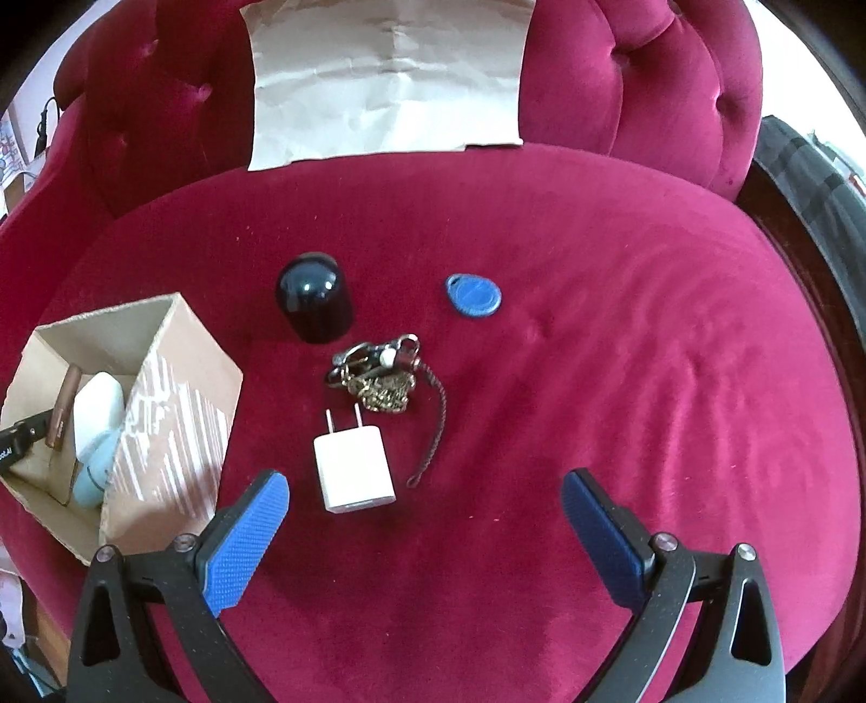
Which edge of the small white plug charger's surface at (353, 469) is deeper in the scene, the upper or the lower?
The upper edge.
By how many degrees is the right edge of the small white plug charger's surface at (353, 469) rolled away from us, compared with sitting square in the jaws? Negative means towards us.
1
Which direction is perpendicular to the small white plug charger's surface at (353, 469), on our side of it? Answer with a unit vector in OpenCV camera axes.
(0.04, -0.50, -0.87)
